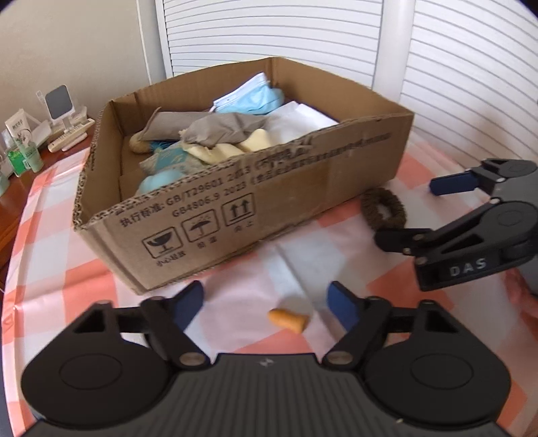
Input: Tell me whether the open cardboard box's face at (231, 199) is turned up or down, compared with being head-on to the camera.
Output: Down
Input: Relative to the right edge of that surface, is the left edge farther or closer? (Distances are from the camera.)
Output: Closer
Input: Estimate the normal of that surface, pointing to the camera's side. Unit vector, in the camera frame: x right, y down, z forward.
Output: x=0.49, y=0.64, z=-0.60
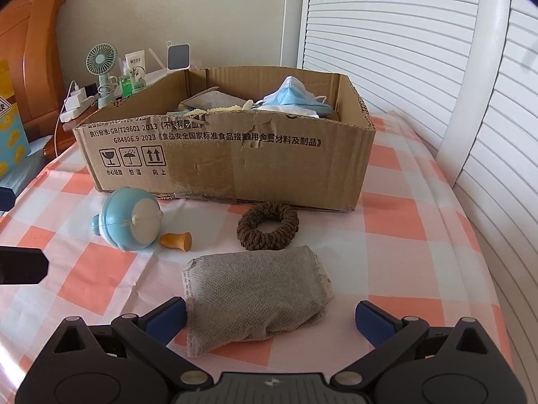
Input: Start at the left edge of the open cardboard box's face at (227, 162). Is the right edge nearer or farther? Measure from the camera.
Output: Nearer
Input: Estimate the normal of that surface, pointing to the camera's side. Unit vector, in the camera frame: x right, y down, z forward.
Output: x=-0.14, y=0.62, z=-0.77
